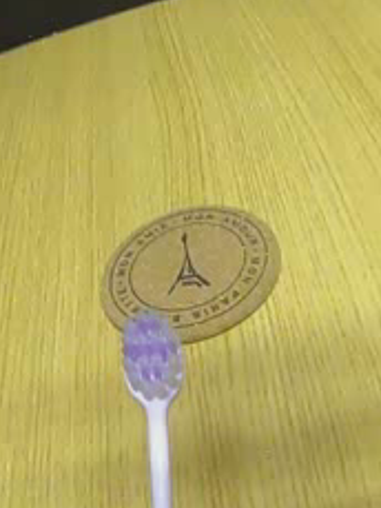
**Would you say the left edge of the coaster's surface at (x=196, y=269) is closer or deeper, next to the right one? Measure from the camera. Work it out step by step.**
Normal (right, down, forward): [-0.32, -0.66, -0.68]
Result: Deeper

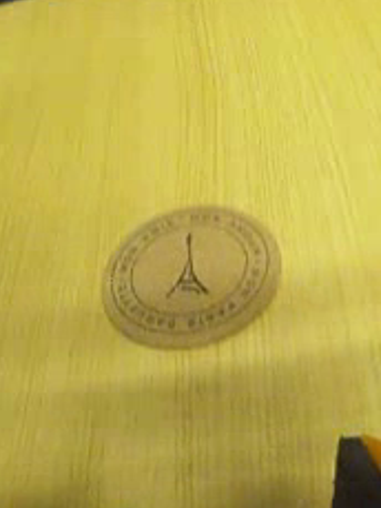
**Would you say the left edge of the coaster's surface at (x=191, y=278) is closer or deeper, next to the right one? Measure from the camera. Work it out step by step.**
Normal (right, down, forward): [-0.27, -0.59, -0.76]
Result: Deeper

